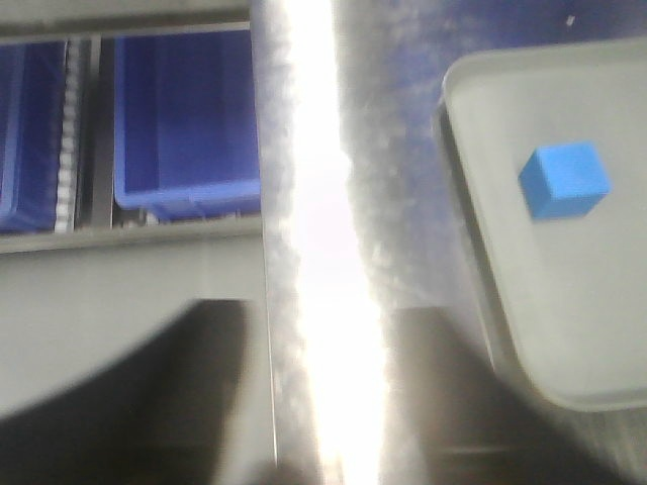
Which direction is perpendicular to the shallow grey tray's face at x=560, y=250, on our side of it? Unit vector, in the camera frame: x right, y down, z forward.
[0.02, -0.38, -0.92]
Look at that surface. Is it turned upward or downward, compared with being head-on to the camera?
Upward.
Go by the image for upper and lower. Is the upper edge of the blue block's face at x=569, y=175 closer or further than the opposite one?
Further.
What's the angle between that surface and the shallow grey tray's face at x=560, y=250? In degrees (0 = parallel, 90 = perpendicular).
3°.
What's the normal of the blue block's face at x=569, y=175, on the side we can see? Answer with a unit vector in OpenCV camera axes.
[-0.02, -0.41, -0.91]
